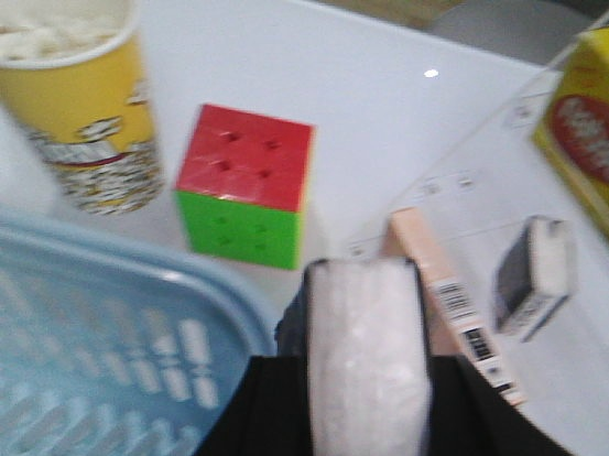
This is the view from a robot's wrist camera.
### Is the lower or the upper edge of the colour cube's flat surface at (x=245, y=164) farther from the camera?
Upper

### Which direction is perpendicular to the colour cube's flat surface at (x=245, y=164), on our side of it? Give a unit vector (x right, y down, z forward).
[0.09, -0.55, -0.83]

